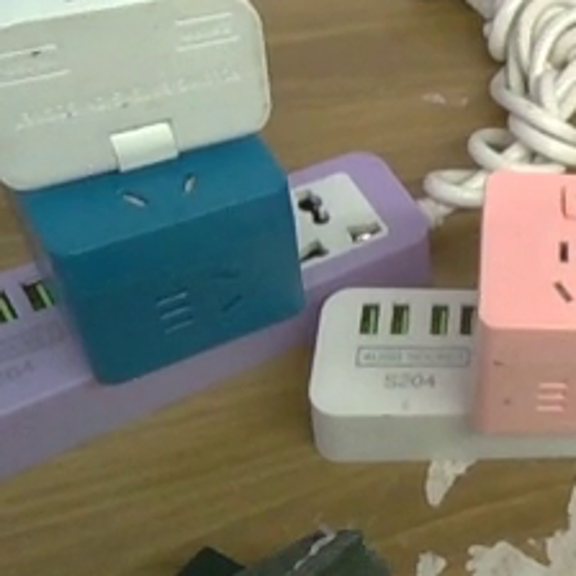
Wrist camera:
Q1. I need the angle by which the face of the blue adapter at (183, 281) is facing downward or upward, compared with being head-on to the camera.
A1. 47° down

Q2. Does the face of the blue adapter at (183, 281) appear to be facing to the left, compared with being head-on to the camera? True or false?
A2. false

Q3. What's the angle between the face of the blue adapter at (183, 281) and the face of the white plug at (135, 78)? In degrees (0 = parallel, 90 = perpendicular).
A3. 3°

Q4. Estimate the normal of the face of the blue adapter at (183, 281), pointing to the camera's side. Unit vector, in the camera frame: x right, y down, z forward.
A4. x=0.41, y=0.69, z=-0.60

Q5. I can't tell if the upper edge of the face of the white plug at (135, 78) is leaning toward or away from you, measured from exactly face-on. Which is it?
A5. toward

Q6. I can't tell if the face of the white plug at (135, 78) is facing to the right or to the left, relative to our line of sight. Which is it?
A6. right

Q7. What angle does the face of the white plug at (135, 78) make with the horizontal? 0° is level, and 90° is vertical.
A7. 90°

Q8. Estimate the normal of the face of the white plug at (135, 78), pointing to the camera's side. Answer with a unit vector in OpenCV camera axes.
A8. x=0.38, y=0.72, z=-0.59

